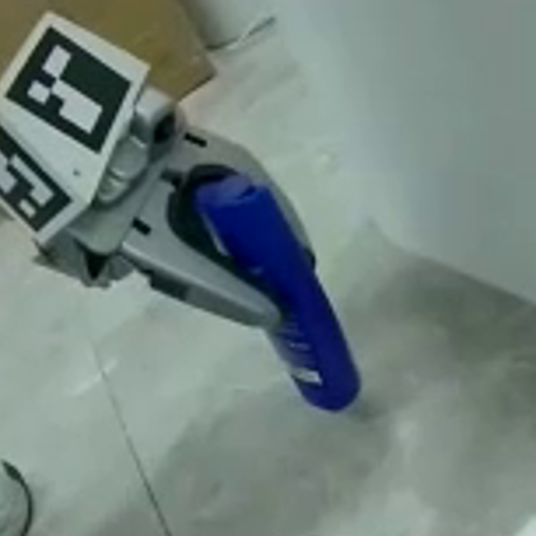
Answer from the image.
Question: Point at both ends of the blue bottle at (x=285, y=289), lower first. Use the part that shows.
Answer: (x=349, y=405) and (x=221, y=172)

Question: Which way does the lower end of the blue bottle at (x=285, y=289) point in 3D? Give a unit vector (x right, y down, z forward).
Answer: [0.42, 0.76, 0.49]

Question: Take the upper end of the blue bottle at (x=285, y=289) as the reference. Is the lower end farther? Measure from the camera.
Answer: yes

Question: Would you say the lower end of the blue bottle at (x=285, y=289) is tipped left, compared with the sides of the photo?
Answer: no

